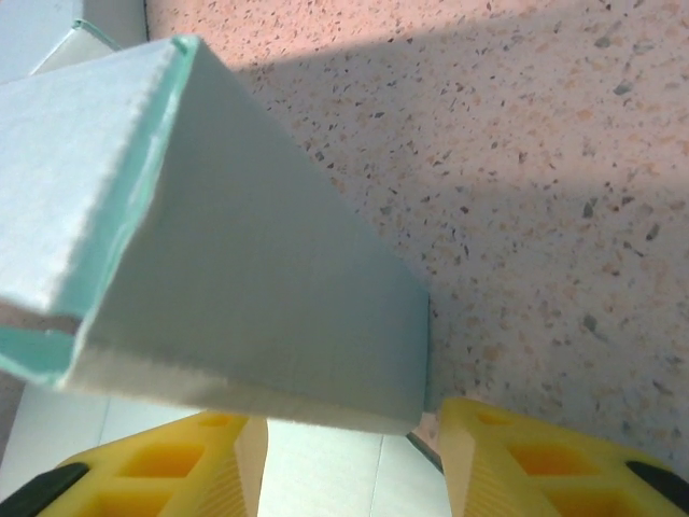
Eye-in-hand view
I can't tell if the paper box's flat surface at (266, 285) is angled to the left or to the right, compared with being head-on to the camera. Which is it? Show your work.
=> Normal (right, down, forward): x=0.87, y=-0.03, z=-0.50
Result: to the right
